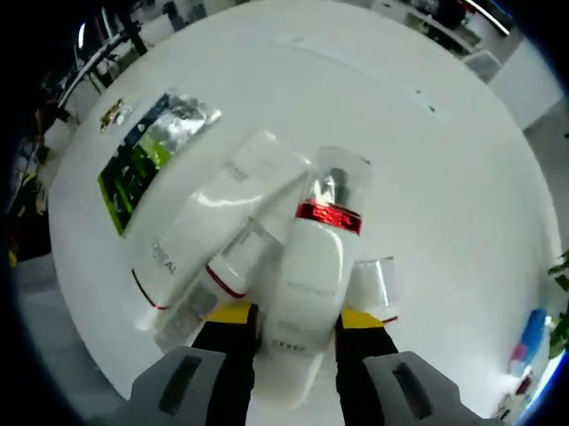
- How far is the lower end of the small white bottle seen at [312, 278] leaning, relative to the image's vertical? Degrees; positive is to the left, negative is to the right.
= 13
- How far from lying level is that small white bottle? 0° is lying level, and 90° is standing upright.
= 6 degrees
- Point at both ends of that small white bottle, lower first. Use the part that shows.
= [277, 403] and [337, 148]
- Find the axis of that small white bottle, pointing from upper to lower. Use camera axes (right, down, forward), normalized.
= (-0.25, 0.91, -0.32)
